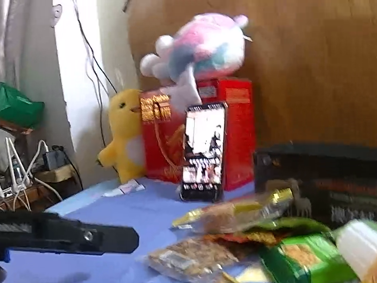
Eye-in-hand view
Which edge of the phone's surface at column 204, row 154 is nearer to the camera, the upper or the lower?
lower
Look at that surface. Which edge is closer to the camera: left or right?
right
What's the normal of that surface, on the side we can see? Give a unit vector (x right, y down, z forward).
[-0.52, -0.22, -0.82]
